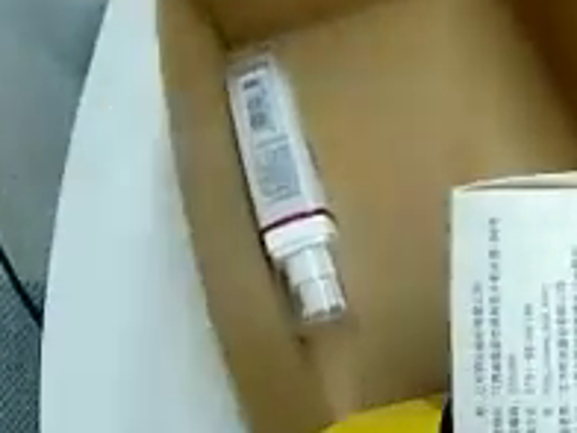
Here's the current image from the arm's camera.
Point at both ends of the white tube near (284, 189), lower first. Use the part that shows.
(329, 321) and (247, 56)
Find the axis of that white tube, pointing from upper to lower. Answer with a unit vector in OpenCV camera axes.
(0.29, 0.90, -0.34)
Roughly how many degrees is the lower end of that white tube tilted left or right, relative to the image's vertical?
17 degrees right.
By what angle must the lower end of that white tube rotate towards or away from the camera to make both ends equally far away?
Turn it 23 degrees away from the camera.
